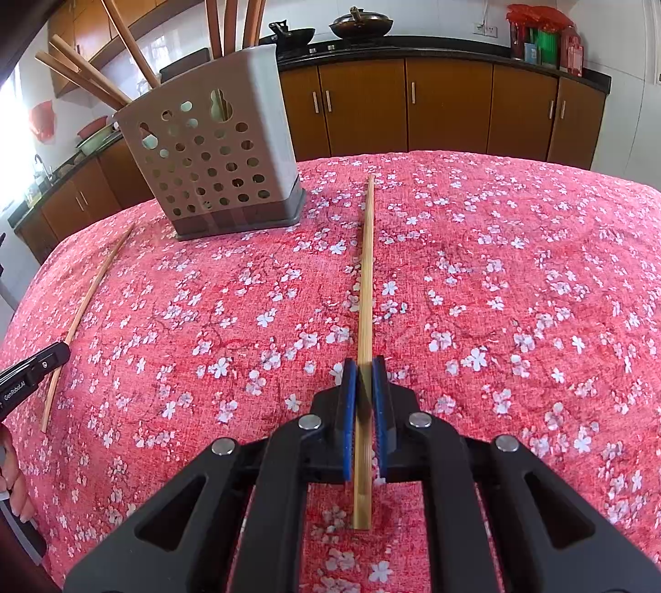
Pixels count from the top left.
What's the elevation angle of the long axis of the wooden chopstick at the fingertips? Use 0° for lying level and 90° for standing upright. 1°
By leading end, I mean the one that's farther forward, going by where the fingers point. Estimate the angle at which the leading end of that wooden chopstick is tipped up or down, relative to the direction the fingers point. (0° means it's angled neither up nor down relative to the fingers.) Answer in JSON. {"direction": "up", "degrees": 34}
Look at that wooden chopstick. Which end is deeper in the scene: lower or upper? Upper
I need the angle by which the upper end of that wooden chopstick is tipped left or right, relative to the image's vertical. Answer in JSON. {"direction": "right", "degrees": 1}
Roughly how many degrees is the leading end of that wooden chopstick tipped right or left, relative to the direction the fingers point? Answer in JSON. {"direction": "right", "degrees": 1}
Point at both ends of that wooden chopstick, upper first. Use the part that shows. (369,174) and (361,529)
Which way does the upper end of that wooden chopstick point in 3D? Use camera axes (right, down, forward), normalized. x=0.10, y=-0.75, z=0.65
